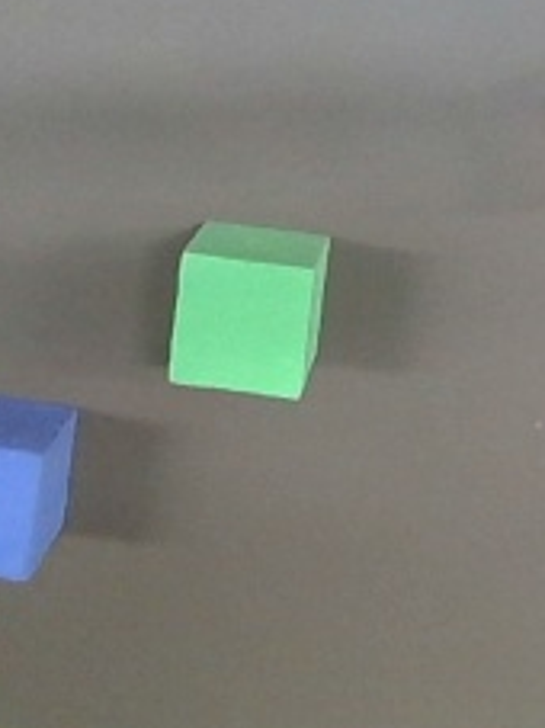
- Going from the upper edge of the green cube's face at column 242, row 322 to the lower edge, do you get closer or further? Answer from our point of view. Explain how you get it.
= Normal (right, down, forward): [-0.11, 0.32, -0.94]
Result: further
